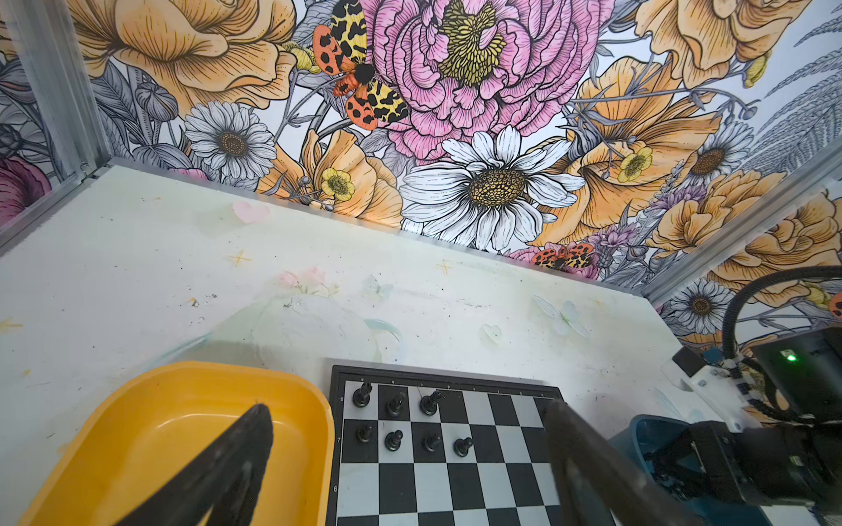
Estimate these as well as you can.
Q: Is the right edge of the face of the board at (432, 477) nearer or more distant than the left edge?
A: More distant
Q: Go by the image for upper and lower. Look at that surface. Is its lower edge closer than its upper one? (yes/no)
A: Yes
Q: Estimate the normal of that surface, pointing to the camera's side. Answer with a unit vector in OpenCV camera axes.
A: (0.37, -0.68, -0.63)
